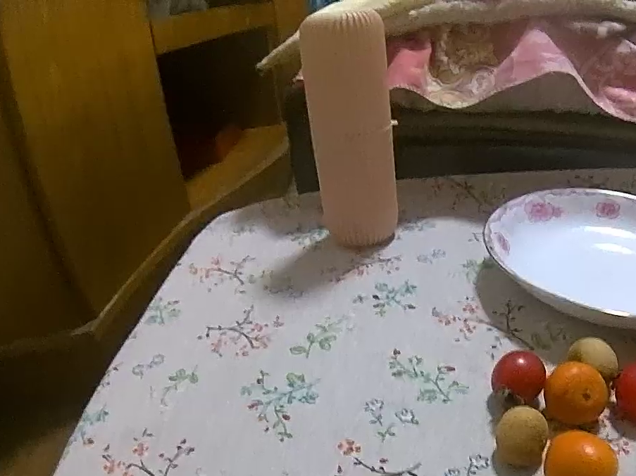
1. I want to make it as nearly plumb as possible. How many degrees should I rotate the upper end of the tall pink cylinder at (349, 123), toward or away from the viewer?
turn it 1° toward the viewer
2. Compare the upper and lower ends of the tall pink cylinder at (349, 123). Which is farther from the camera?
the lower end
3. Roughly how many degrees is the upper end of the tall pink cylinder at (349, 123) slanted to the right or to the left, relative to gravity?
0°
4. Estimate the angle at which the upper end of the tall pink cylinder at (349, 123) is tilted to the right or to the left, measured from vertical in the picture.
7° to the left
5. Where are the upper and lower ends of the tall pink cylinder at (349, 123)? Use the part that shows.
(336, 4) and (364, 246)
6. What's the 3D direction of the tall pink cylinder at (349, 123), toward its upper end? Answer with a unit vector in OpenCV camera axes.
x=-0.18, y=-0.88, z=-0.44
